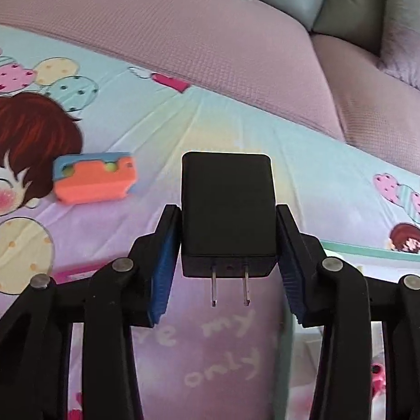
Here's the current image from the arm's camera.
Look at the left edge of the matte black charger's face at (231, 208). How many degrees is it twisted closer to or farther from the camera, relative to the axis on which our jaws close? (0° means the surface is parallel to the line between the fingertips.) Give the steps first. Normal (right, down, forward): [0.06, -0.42, -0.91]
Line between the fingertips: [1.00, 0.01, -0.03]
Result: Closer by 5 degrees
